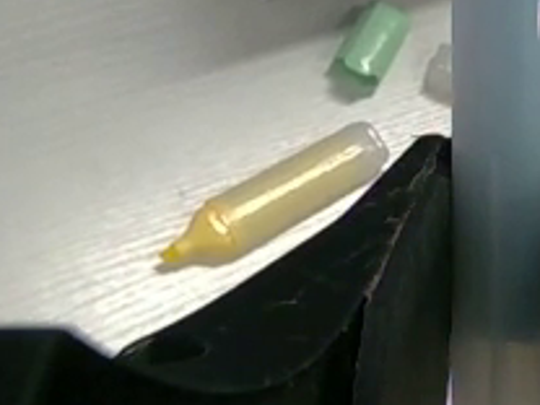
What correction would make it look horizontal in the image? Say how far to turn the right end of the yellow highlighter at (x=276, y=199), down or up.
turn it 29° down
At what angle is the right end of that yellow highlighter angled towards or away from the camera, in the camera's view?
22° away from the camera
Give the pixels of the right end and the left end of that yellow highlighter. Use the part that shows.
(x=382, y=140) and (x=163, y=263)
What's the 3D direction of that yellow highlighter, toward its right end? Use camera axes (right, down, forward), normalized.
[0.81, -0.46, 0.36]
